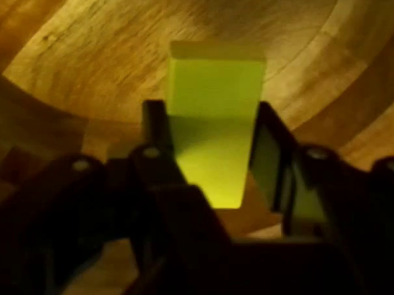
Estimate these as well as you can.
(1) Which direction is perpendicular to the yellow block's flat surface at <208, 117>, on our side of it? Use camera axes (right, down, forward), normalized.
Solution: [0.20, 0.51, -0.84]
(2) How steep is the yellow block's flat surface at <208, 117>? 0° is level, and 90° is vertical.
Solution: 14 degrees.
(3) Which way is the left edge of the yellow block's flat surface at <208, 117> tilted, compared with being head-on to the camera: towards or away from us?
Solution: Towards us.
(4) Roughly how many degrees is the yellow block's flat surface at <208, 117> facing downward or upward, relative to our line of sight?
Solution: 28 degrees downward.
